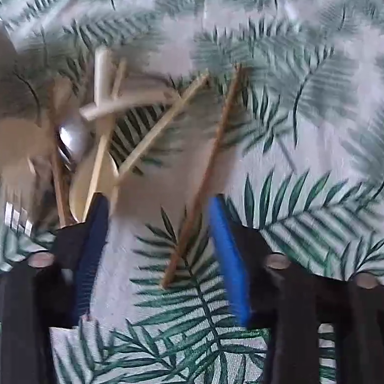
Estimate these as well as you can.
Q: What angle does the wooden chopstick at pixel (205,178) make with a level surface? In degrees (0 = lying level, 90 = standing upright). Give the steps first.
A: Ends: lower (164,288); upper (240,66)
Axis, upper to lower (right, down, forward): (-0.31, 0.85, -0.43)
Up: (0.00, -0.45, -0.89)
Result: 0°
